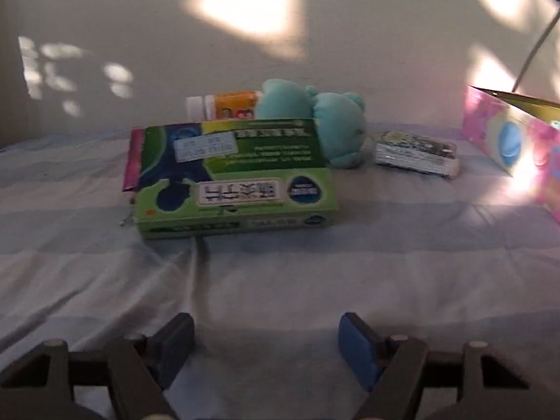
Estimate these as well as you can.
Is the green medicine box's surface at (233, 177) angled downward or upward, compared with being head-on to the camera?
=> up
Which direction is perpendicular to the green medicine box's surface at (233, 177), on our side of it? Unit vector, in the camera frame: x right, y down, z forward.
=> x=0.09, y=-0.51, z=-0.86
